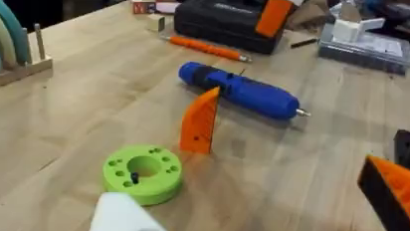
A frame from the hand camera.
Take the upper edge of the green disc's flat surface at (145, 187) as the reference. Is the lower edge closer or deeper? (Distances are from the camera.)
closer

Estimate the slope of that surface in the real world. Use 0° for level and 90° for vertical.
0 deg

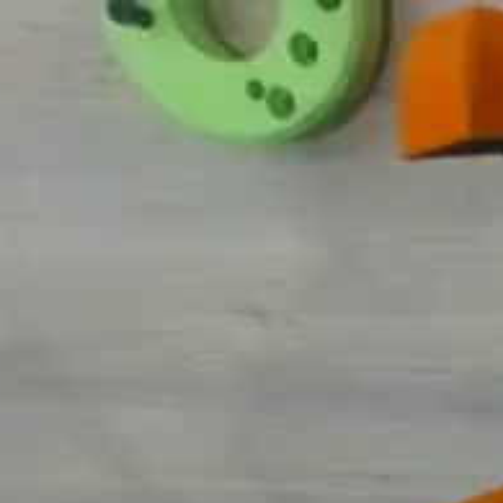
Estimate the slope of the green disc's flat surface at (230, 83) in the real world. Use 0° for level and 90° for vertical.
0 deg

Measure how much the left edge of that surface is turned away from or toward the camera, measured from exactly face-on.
away from the camera by 32 deg

